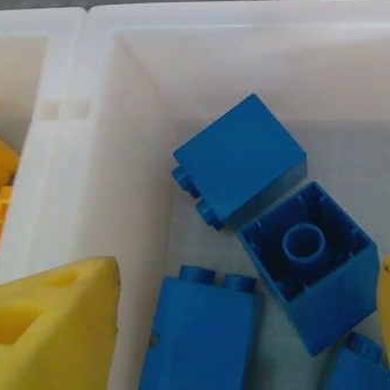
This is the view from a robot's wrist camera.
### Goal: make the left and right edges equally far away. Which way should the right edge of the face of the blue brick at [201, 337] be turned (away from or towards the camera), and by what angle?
Turn it away from the camera by 12 degrees

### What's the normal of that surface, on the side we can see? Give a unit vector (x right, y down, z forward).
[-0.22, -0.20, -0.95]

